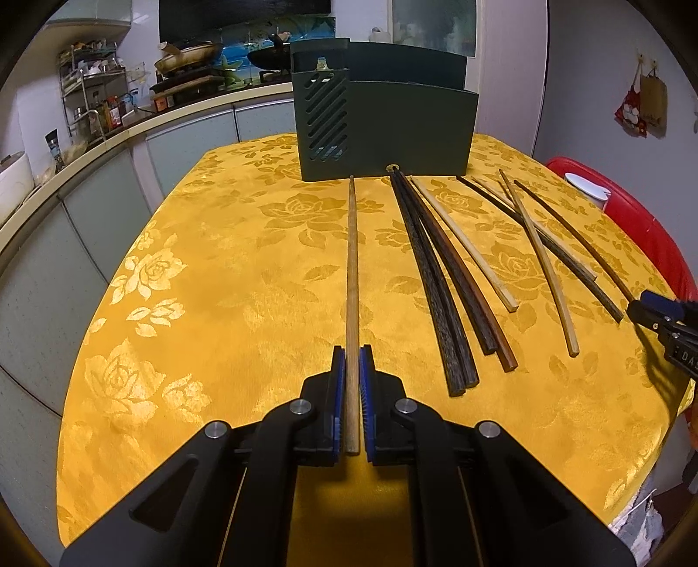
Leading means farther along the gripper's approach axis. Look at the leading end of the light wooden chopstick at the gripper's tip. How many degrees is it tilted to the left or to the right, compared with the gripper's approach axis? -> to the right by 1 deg
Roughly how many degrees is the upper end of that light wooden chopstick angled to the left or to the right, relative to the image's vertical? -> 0 deg
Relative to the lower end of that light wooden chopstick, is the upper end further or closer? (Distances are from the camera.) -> further
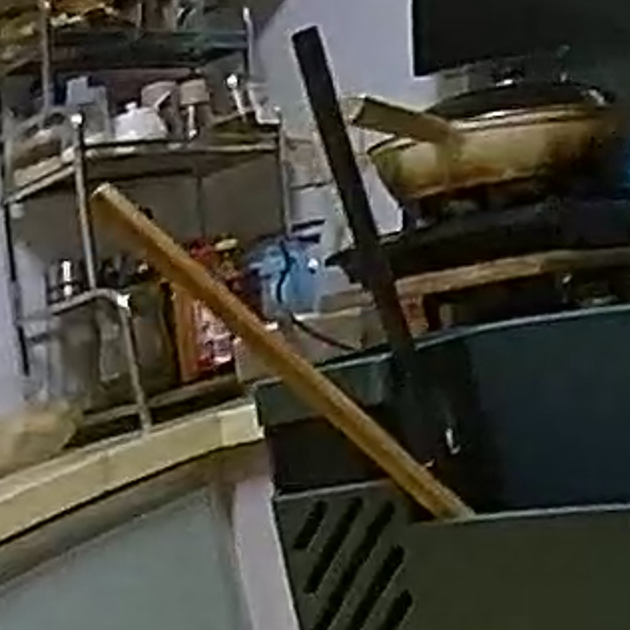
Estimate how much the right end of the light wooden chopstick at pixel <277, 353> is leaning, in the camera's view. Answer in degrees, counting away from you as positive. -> -6
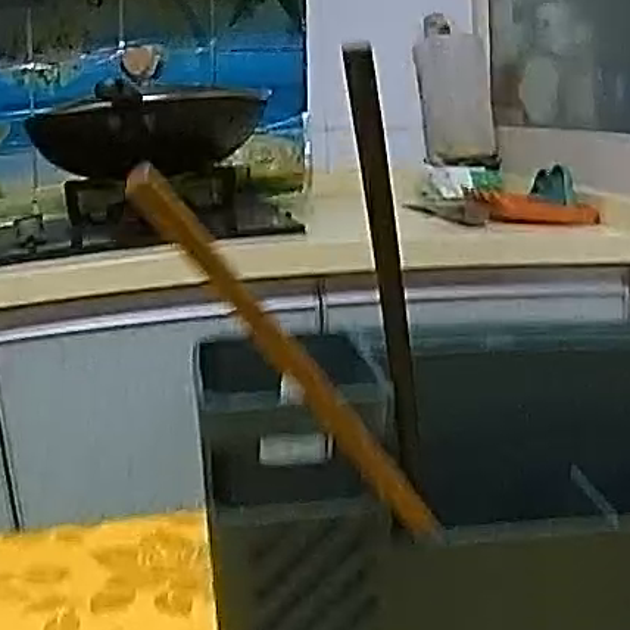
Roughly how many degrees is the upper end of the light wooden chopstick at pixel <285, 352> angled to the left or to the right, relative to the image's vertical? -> to the left by 39 deg
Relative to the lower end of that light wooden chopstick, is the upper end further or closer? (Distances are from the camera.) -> closer
